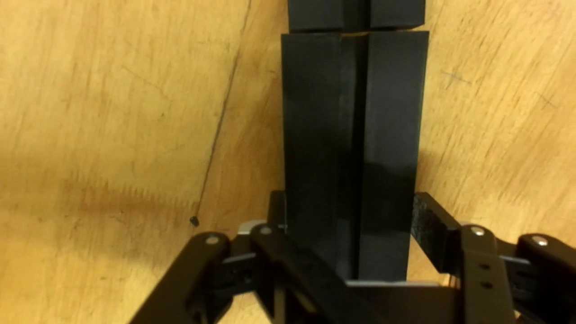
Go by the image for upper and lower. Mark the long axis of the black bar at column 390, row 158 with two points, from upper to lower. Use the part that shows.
column 399, row 31 and column 381, row 282
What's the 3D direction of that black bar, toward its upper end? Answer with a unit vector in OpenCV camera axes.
[-0.01, -0.97, -0.24]
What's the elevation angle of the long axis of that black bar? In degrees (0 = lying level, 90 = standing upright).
2 degrees
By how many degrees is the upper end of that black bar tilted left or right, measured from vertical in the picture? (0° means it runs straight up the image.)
Right by 4 degrees
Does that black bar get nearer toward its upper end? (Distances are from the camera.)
Yes
